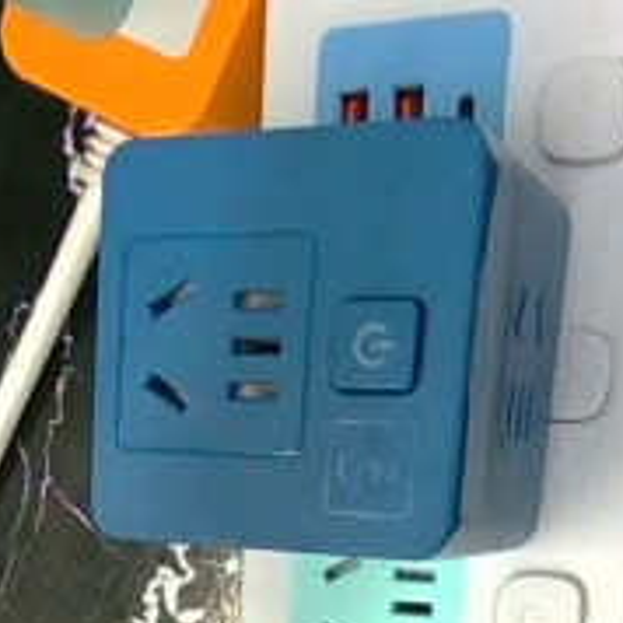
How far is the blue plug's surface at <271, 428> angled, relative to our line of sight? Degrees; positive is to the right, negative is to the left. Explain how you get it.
Normal (right, down, forward): x=-0.34, y=-0.14, z=-0.93
Result: -21
